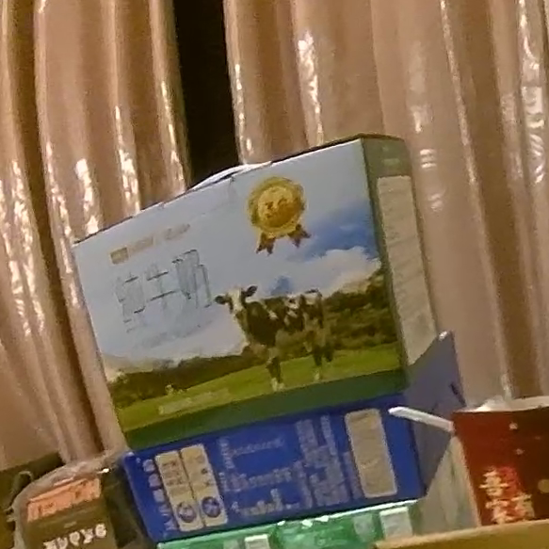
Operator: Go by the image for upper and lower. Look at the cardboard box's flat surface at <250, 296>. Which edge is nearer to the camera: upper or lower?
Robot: the upper edge
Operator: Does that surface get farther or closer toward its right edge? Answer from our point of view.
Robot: closer
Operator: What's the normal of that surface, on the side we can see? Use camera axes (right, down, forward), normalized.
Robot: [-0.39, 0.15, -0.91]
